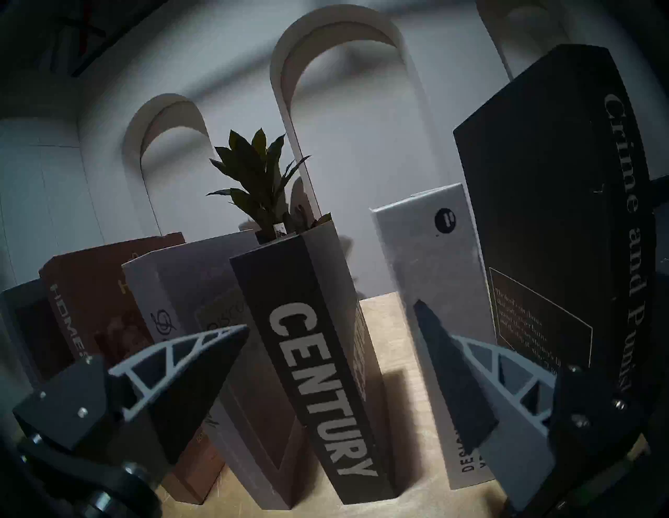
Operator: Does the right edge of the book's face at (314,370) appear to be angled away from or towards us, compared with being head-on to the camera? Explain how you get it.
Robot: Normal (right, down, forward): x=-0.09, y=0.20, z=-0.97
Result: Towards us.
